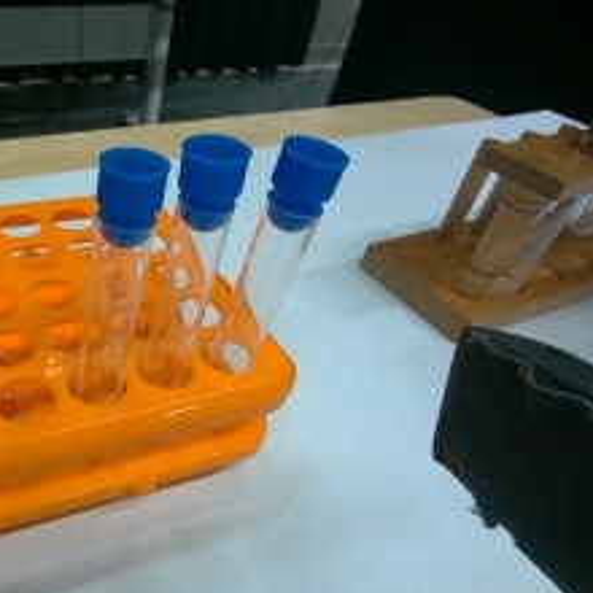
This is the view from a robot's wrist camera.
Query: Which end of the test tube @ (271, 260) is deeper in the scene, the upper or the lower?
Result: Lower.
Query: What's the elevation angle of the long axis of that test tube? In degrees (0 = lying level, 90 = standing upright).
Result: 85°.
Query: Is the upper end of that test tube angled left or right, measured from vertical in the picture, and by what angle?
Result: Right by 23°.
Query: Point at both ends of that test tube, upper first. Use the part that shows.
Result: (323, 141) and (223, 370)
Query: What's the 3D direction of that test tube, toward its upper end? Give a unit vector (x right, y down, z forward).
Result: [0.34, -0.73, -0.59]
